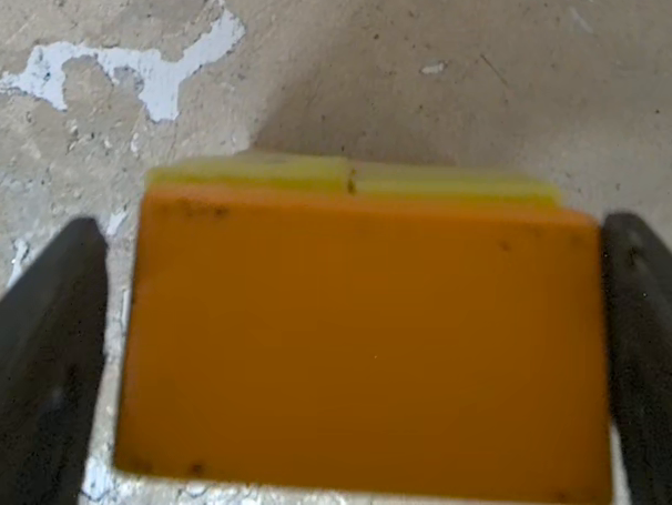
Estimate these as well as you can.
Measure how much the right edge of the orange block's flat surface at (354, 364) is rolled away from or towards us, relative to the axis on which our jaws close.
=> 2 degrees away from us
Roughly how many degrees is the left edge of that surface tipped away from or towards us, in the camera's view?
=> 2 degrees towards us
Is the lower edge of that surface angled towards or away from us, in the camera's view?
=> Away from us
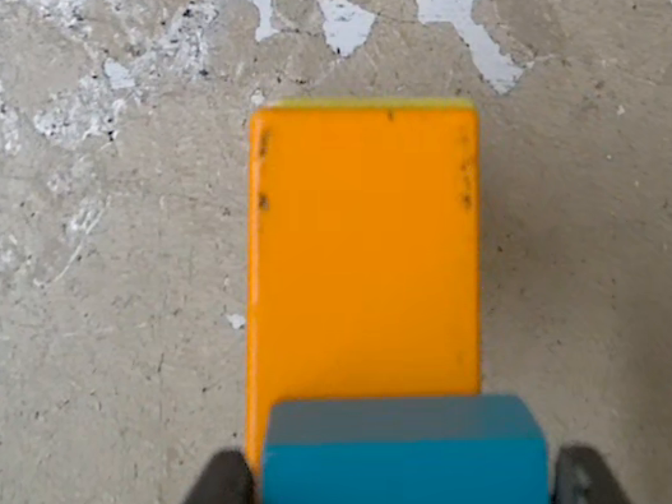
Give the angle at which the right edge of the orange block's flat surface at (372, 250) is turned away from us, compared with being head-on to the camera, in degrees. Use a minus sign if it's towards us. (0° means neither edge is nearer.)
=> 4
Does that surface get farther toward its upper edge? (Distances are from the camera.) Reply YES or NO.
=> NO
